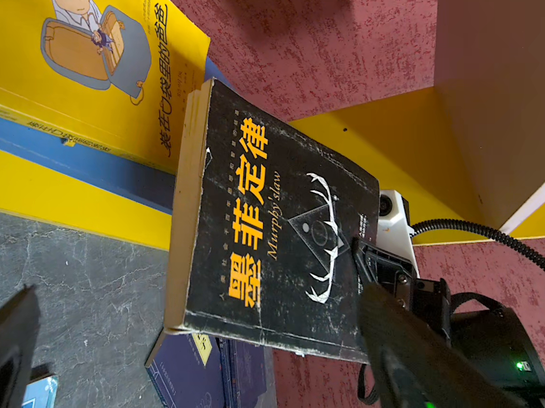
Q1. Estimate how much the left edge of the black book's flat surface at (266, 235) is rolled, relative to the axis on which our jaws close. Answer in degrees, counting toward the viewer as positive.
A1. 35

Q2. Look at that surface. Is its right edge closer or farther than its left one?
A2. Farther

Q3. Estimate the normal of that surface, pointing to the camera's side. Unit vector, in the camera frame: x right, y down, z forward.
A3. [0.75, -0.05, -0.66]

